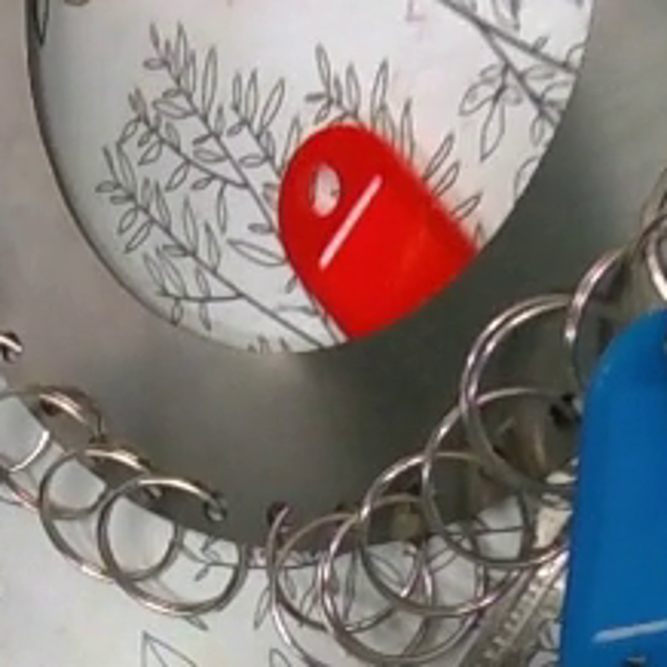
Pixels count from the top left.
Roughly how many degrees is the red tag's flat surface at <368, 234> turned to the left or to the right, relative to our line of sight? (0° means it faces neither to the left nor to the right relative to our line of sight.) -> 28° to the left
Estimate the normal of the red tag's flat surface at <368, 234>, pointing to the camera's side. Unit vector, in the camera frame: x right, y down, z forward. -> [-0.50, 0.00, -0.87]
